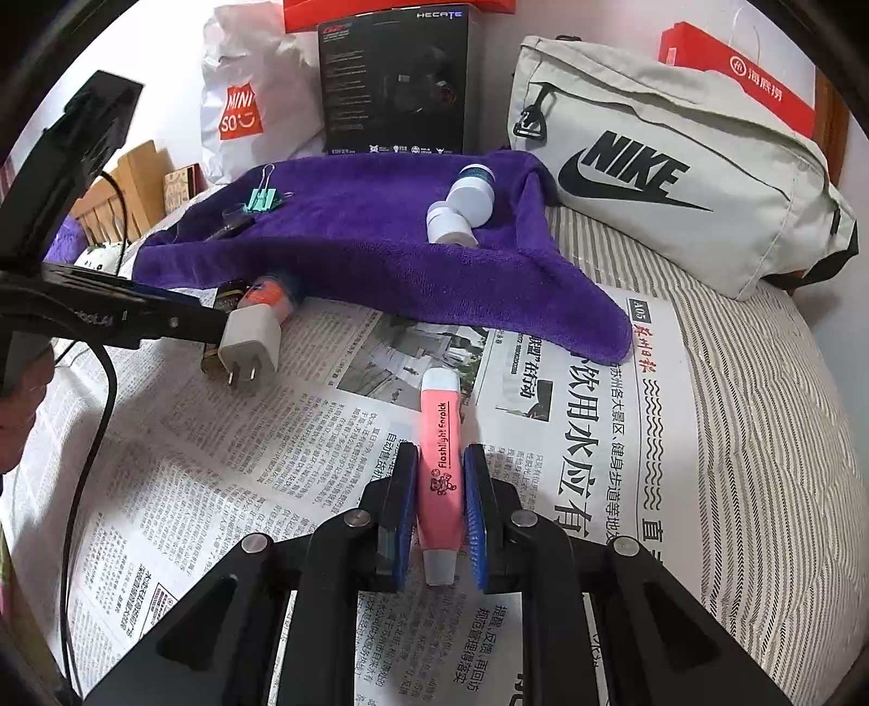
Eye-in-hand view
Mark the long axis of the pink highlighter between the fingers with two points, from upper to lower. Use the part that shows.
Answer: (x=442, y=367) and (x=439, y=586)
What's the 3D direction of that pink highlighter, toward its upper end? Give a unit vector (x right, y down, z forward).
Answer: [0.02, -0.75, 0.66]
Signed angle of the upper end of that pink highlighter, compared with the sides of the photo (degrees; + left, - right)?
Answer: -1
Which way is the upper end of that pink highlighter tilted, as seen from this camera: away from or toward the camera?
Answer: away from the camera
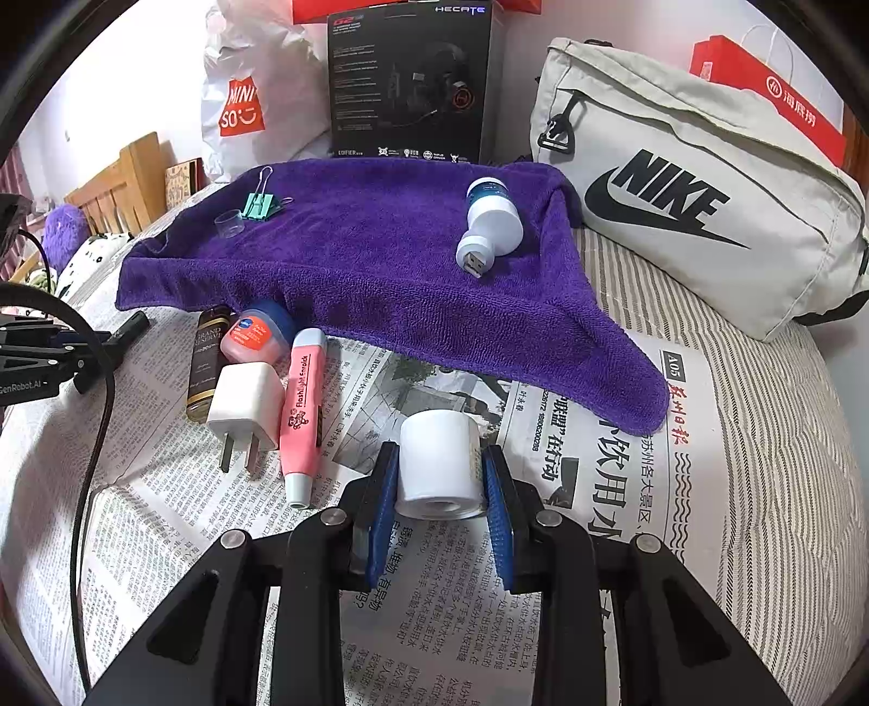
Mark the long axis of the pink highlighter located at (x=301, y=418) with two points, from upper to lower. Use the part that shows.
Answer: (x=311, y=327) and (x=298, y=508)
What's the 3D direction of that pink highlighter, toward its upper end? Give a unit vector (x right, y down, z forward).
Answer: [-0.15, -0.75, 0.65]
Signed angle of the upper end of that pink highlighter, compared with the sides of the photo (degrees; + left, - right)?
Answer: -4
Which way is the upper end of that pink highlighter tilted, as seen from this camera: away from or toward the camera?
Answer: away from the camera
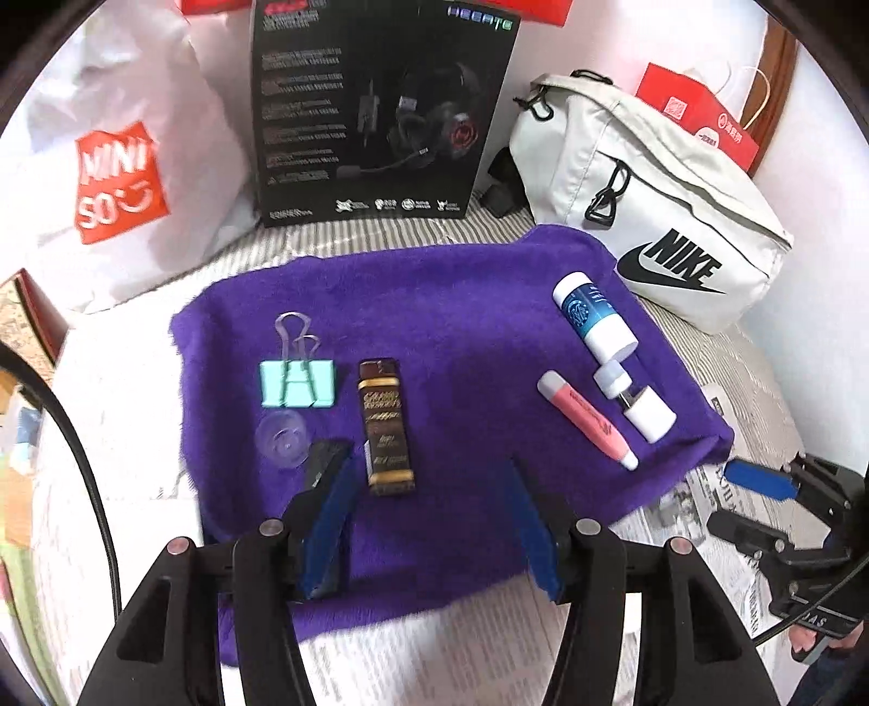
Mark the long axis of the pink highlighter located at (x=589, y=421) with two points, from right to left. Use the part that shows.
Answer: (x=635, y=466) and (x=541, y=376)
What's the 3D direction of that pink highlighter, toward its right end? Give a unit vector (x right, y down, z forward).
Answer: [0.71, 0.64, -0.29]
